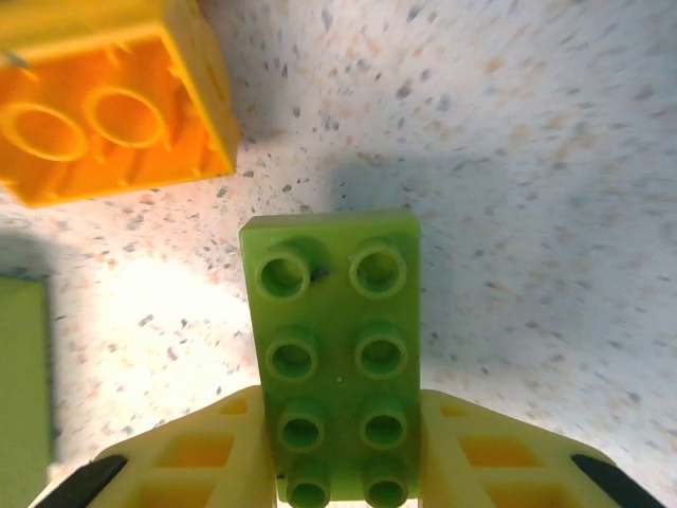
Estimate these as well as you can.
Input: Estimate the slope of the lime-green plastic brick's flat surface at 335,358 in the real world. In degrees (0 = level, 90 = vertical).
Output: 1 deg
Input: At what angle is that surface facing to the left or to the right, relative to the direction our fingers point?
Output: 0 deg
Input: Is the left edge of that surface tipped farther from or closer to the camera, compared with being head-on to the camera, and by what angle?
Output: farther by 2 deg
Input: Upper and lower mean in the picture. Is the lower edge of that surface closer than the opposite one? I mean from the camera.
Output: no
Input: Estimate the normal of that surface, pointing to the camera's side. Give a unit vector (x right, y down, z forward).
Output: x=-0.02, y=0.26, z=-0.96
